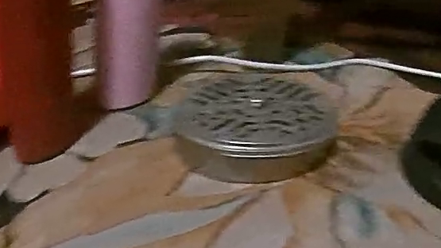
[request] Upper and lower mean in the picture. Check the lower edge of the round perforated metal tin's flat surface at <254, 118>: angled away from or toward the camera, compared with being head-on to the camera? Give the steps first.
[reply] Normal (right, down, forward): x=0.05, y=-0.84, z=-0.53
Result: Toward the camera.
